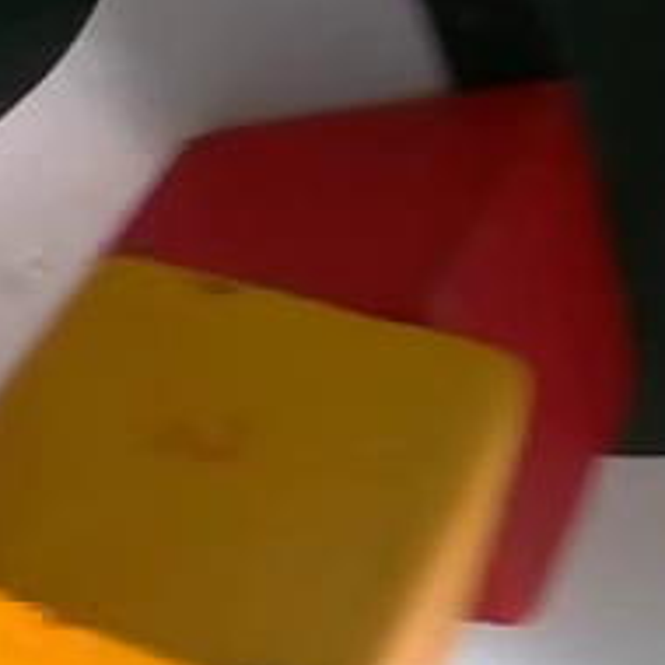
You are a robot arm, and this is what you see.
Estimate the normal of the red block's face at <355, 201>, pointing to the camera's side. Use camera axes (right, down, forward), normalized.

(-0.31, -0.80, -0.52)

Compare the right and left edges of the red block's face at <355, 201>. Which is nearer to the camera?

right

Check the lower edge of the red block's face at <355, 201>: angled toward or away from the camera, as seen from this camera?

toward

